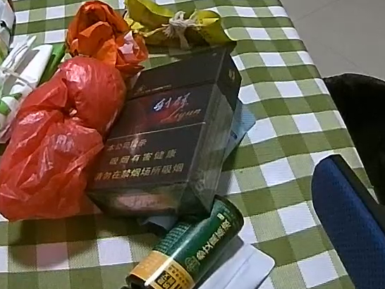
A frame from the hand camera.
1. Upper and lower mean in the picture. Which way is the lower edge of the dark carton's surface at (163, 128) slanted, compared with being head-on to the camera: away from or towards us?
towards us
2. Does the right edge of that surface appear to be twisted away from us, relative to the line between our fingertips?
no
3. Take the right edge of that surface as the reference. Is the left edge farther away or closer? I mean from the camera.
farther away
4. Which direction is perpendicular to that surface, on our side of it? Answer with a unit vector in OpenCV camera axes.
x=-0.41, y=-0.65, z=-0.63
